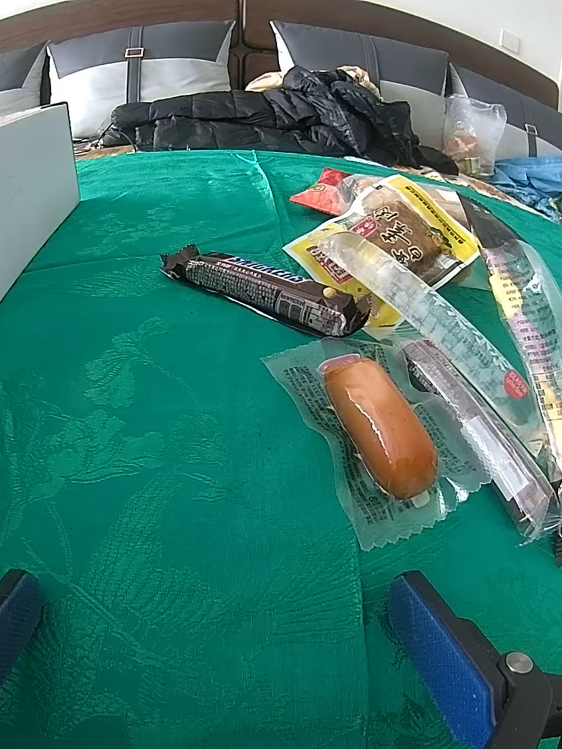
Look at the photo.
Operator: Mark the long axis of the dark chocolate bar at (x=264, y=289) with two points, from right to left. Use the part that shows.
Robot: (x=363, y=330) and (x=162, y=255)
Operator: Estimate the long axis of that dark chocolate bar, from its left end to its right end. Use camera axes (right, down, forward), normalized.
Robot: x=0.85, y=0.41, z=-0.33
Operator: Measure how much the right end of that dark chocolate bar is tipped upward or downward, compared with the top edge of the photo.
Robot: 20° downward.
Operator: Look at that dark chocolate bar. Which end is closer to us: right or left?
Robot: The right end.
